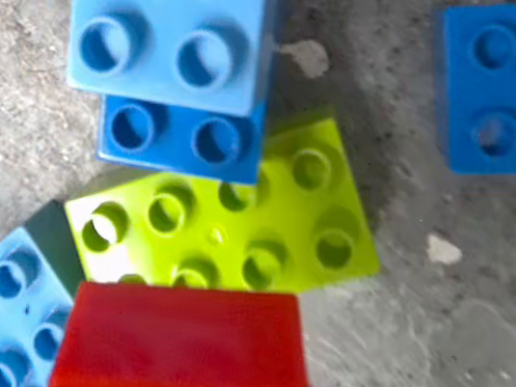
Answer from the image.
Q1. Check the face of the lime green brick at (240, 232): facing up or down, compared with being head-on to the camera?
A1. down

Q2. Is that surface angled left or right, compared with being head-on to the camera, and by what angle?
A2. 9 degrees left

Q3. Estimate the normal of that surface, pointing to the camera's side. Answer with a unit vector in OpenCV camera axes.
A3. [-0.13, 0.26, -0.96]

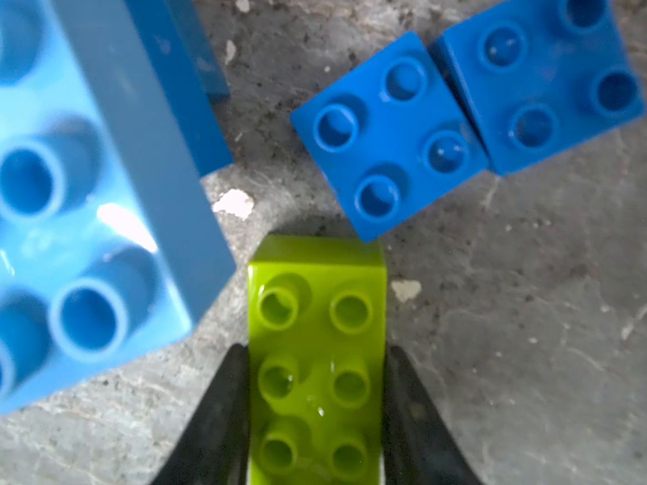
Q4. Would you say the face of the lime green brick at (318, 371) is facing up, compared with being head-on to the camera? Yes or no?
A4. no

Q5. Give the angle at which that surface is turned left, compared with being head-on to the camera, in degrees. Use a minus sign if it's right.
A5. 3

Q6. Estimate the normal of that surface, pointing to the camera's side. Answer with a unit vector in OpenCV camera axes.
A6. [-0.03, 0.25, -0.97]

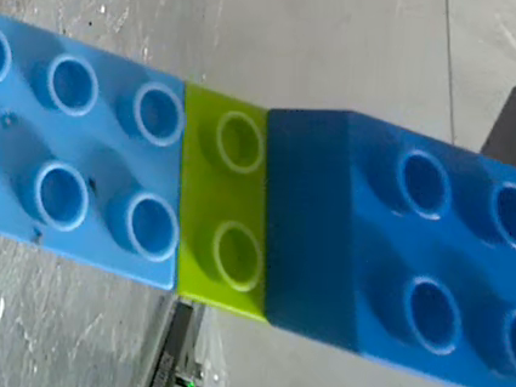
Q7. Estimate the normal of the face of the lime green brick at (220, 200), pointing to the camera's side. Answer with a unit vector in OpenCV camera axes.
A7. [0.58, 0.07, -0.81]

